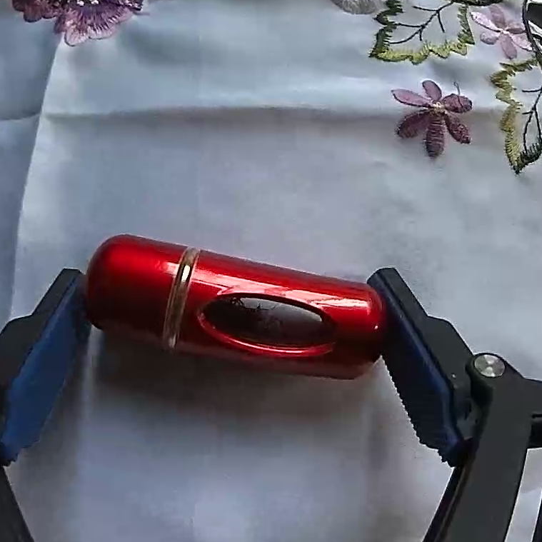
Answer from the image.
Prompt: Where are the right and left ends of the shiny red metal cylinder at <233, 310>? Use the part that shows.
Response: <382, 341> and <87, 269>

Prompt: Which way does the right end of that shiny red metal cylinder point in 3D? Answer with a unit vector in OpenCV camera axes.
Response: (0.97, 0.23, 0.09)

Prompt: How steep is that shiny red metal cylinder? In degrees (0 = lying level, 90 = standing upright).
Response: 4 degrees

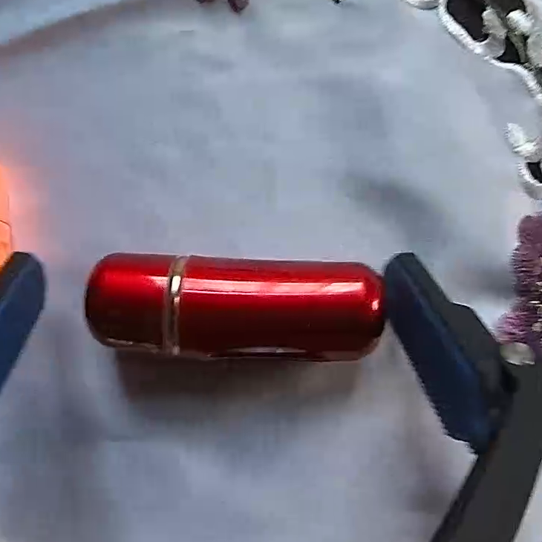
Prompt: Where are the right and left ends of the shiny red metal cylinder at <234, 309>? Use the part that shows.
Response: <384, 308> and <85, 297>

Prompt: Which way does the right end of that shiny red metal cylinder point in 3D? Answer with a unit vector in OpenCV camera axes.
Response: (1.00, 0.02, 0.03)

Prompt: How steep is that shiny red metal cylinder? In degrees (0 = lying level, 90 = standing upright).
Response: 1 degree

